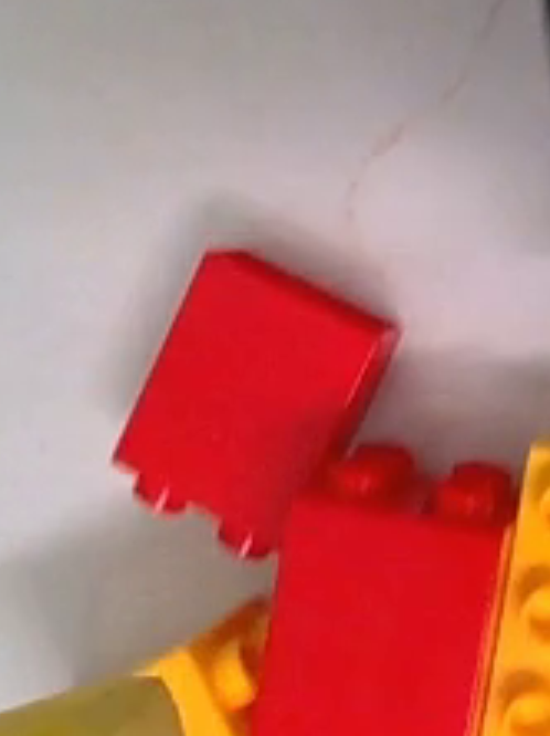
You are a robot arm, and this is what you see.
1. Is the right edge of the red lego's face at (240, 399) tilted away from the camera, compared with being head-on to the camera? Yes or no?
No.
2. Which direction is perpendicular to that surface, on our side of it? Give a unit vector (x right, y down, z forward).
(-0.31, 0.09, -0.95)
